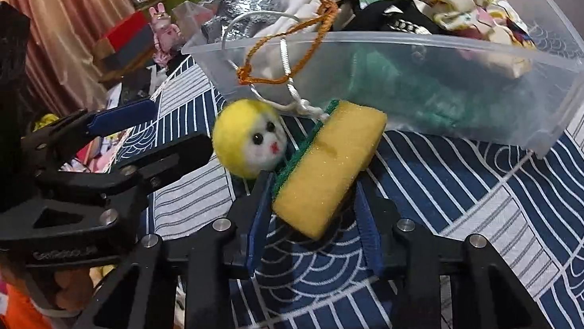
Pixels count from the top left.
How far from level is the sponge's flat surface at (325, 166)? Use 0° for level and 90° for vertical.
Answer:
18°.
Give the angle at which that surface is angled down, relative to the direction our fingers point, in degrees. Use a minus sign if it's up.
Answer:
-38
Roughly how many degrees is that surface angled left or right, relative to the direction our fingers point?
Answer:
Left by 19°.
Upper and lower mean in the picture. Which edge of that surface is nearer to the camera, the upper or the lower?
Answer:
Lower.
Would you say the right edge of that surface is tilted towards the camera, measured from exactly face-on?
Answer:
Yes.
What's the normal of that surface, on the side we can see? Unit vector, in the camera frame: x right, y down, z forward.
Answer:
x=-0.32, y=-0.21, z=-0.92
